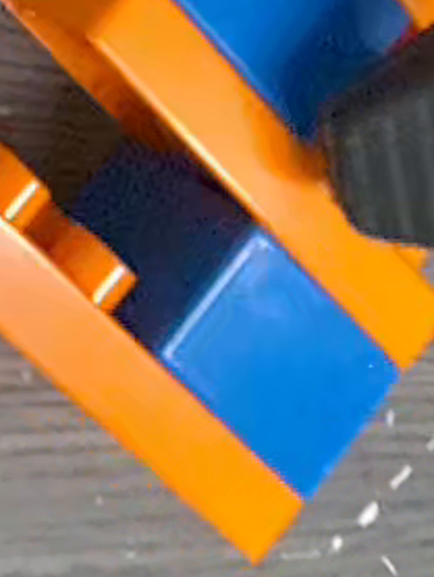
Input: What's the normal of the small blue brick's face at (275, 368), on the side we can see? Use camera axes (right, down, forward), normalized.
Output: (0.56, 0.31, -0.77)
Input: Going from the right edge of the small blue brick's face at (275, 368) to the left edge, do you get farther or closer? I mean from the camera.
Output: closer
